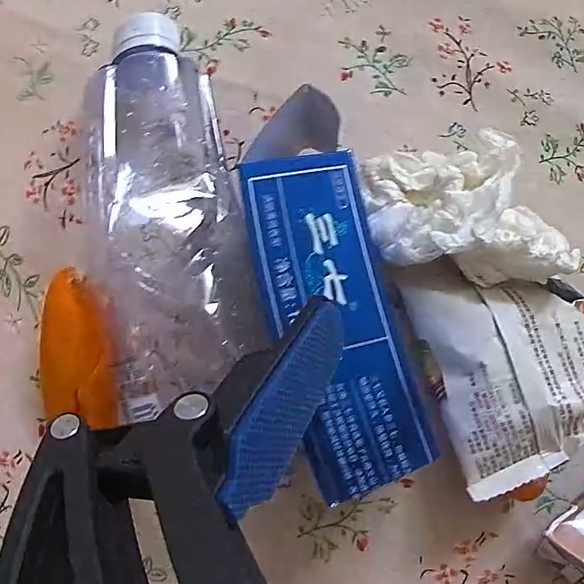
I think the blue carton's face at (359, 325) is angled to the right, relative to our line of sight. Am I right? yep
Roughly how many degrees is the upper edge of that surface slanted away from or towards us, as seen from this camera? 7 degrees away
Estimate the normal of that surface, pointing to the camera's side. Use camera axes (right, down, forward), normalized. (0.09, -0.18, -0.98)
